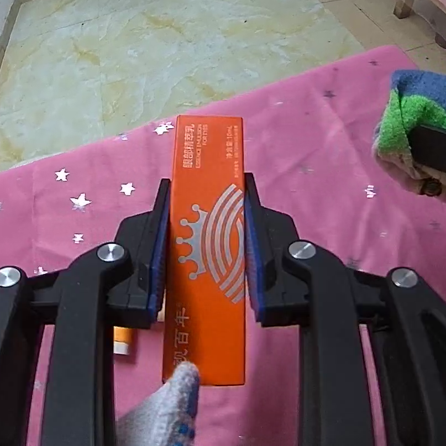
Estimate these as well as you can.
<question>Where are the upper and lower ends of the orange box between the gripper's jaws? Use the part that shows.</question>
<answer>(x=206, y=115) and (x=207, y=385)</answer>
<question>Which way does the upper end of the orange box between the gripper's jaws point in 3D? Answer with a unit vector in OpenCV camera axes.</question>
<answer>[-0.02, -0.98, 0.18]</answer>
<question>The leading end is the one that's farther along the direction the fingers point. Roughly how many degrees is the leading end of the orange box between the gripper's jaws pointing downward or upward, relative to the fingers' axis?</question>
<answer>Upward by 44 degrees</answer>
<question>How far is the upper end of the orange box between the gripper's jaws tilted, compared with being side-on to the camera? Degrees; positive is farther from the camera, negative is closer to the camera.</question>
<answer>7</answer>
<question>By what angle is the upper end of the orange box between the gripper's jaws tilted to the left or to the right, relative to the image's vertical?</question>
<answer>0 degrees</answer>
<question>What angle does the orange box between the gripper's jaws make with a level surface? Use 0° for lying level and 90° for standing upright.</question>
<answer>11 degrees</answer>
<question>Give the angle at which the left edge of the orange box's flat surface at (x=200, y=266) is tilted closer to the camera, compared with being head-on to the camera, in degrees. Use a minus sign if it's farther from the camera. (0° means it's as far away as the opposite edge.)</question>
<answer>0</answer>
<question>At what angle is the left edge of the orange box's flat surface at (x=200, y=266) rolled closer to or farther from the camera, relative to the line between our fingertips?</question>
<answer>0 degrees</answer>
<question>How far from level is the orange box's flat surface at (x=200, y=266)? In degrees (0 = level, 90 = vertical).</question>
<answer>12 degrees</answer>
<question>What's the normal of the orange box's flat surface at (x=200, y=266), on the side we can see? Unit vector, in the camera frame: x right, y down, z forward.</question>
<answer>[0.07, -0.19, -0.98]</answer>
